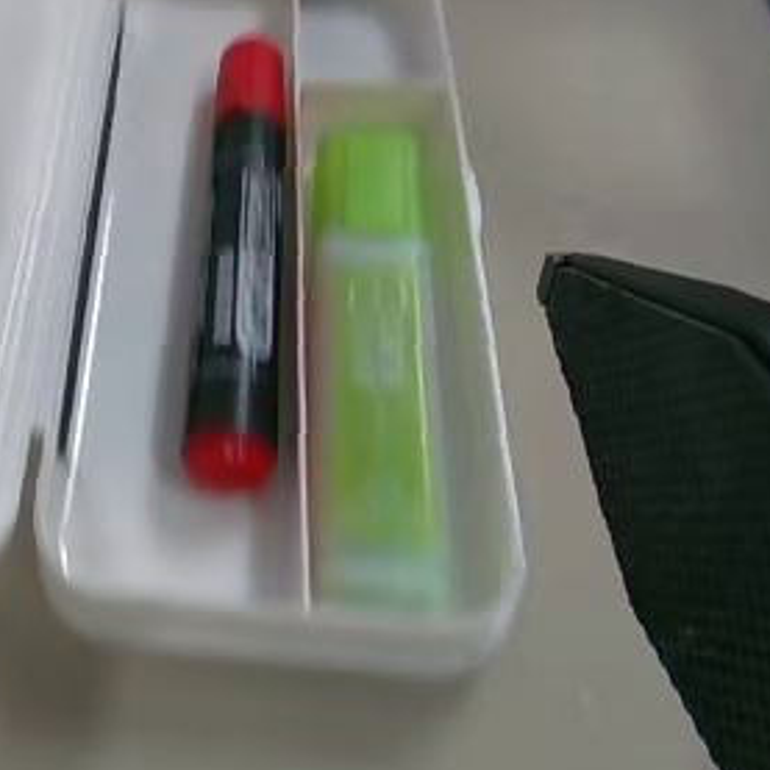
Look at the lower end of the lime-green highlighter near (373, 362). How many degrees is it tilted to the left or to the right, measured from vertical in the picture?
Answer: To the right by 1°
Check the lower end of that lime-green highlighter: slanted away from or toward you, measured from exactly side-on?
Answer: Toward me
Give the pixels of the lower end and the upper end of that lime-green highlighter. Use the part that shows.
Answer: (379, 608) and (367, 127)
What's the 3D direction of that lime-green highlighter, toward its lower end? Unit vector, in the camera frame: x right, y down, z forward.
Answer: [0.01, 0.88, -0.48]
